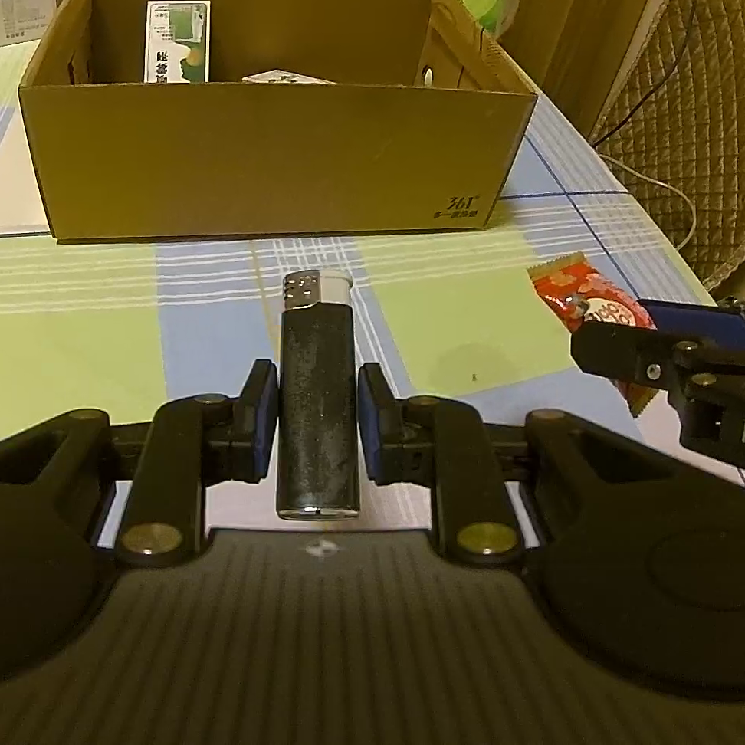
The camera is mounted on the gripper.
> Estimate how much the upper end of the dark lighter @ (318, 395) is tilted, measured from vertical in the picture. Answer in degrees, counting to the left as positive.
0
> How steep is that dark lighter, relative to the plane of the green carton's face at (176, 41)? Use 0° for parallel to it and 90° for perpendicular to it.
51°
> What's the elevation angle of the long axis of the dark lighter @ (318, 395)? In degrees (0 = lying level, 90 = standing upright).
6°
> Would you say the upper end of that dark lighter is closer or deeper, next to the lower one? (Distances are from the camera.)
deeper
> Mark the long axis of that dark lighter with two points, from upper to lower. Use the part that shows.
(318, 269) and (320, 520)
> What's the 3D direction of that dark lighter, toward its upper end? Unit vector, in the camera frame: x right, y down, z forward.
(-0.07, -0.80, 0.59)
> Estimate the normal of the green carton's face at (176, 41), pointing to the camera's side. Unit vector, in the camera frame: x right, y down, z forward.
(0.31, 0.26, -0.91)
